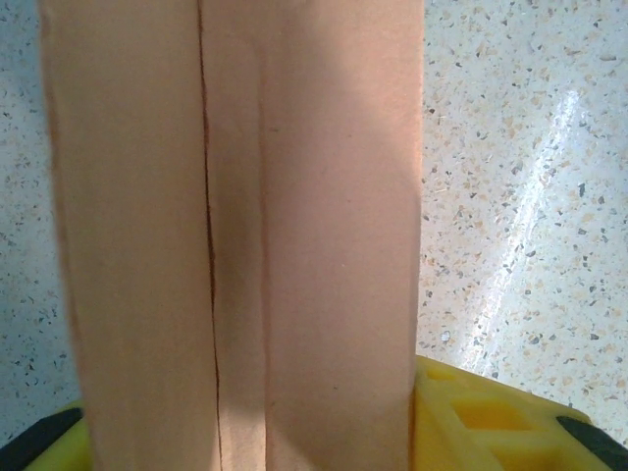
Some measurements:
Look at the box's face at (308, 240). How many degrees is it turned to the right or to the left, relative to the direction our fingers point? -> 0 degrees
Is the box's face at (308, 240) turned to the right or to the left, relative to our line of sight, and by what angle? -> 2 degrees left
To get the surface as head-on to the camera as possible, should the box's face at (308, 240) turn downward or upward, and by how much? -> turn it 7 degrees up
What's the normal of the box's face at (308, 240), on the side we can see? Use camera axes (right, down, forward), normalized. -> [-0.03, 0.11, -0.99]
